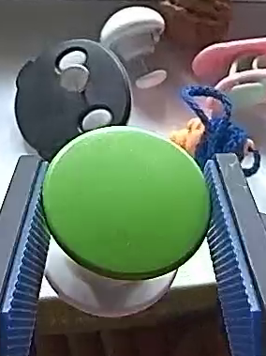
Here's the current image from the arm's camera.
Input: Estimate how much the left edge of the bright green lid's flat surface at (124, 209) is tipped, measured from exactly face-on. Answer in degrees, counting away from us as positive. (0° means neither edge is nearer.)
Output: -6
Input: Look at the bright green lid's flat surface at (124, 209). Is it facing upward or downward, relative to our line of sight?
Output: upward
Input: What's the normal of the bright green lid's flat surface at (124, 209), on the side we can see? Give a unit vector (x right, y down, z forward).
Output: [0.10, -0.44, -0.89]
